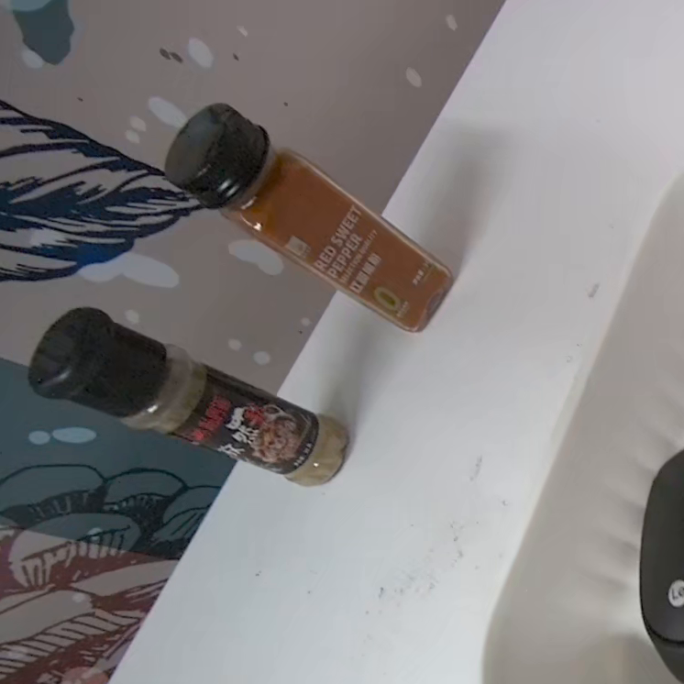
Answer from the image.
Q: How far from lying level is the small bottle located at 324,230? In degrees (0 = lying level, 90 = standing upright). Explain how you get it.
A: Ends: left 179,131; right 438,307
Axis, right to left (right, down, forward): x=-0.80, y=-0.44, z=-0.42
Up: x=-0.78, y=-0.45, z=-0.44
Result: 88°
